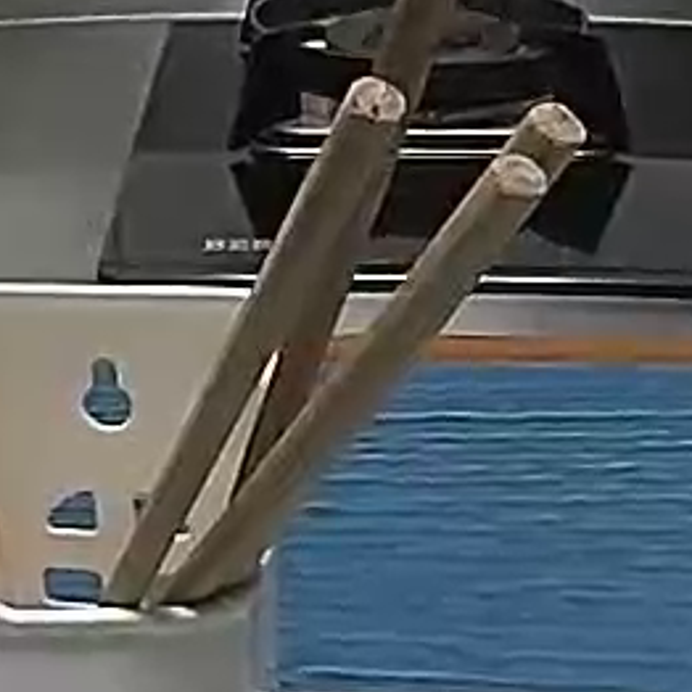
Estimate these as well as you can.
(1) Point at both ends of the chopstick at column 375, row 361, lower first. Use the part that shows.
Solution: column 179, row 609 and column 570, row 114
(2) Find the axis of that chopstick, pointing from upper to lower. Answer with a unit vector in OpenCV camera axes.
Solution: [-0.40, 0.53, 0.75]
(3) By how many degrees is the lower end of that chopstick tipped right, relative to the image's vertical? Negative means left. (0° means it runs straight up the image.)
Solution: -38
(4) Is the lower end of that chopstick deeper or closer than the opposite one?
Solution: Deeper.
